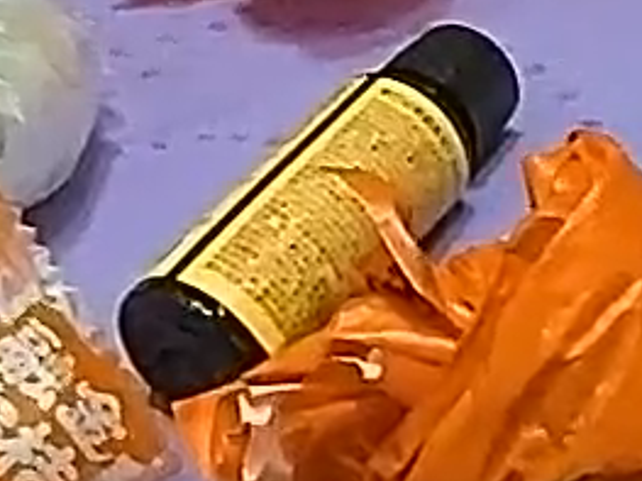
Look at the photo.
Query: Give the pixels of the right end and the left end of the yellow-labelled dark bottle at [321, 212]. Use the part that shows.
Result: [505, 53] and [141, 375]
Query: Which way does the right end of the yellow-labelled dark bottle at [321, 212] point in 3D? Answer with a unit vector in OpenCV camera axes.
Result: [0.59, -0.53, 0.61]
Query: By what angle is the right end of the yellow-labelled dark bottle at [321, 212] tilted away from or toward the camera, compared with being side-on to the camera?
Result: Away from the camera by 39 degrees
